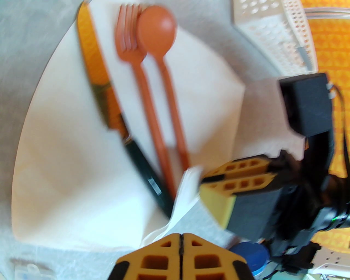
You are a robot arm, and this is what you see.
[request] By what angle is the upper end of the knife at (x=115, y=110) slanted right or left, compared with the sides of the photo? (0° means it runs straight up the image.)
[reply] 24 degrees left
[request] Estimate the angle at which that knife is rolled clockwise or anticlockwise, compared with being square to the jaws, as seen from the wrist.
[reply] 23 degrees anticlockwise
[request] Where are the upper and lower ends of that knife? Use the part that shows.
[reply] (x=74, y=5) and (x=170, y=216)
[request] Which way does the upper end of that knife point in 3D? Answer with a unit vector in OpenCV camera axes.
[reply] (-0.37, -0.87, -0.32)
